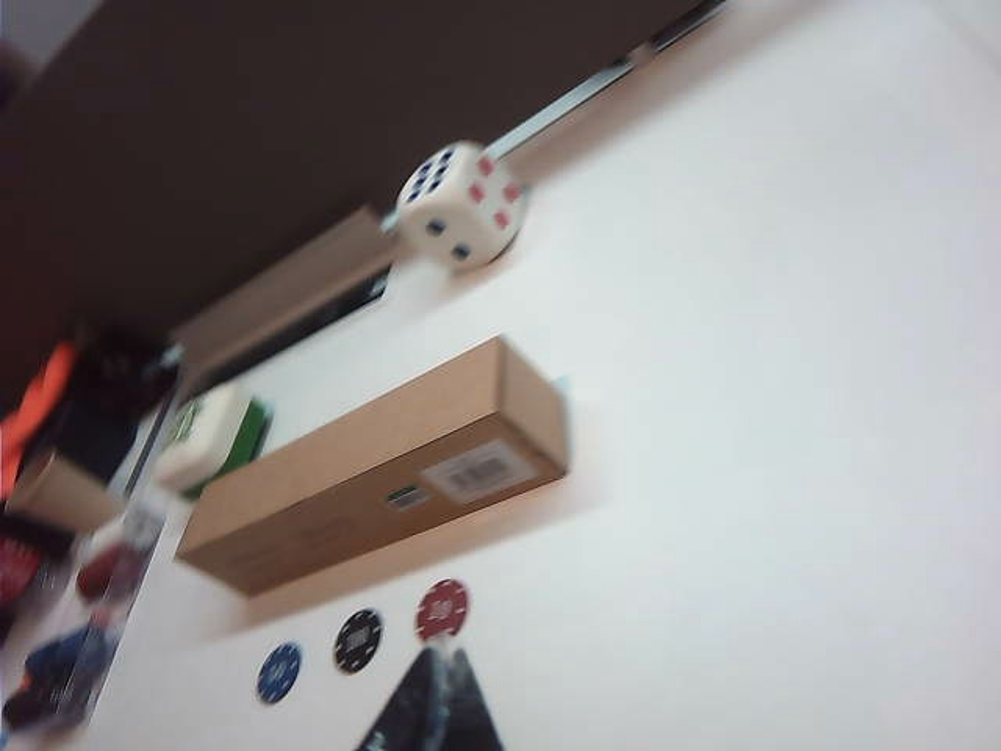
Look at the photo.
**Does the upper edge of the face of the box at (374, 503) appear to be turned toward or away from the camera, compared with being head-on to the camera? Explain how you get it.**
Normal (right, down, forward): (-0.07, 0.70, -0.71)
Result: Toward the camera.

